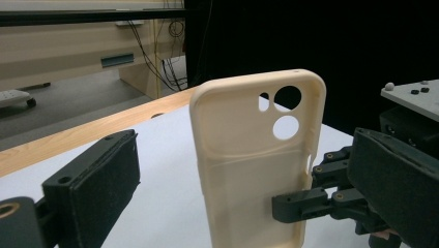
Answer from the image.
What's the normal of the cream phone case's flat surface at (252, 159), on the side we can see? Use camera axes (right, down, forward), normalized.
(0.19, 0.42, -0.89)
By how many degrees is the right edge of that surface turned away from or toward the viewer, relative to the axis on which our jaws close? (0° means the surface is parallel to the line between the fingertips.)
11° away
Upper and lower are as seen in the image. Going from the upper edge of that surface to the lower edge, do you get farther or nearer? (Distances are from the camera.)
farther
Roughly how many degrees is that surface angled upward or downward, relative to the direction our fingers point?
8° down
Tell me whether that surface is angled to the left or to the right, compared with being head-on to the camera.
right
